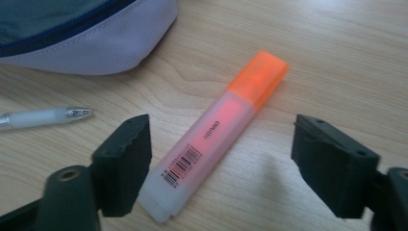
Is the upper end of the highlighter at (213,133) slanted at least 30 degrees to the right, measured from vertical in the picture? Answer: yes
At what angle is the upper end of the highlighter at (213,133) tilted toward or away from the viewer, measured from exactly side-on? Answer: away from the viewer by 19 degrees
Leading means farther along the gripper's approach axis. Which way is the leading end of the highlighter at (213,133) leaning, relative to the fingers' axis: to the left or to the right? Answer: to the right
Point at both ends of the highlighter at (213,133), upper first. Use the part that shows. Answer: (278,56) and (147,212)
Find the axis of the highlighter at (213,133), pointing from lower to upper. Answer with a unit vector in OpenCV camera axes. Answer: [0.63, -0.72, 0.29]
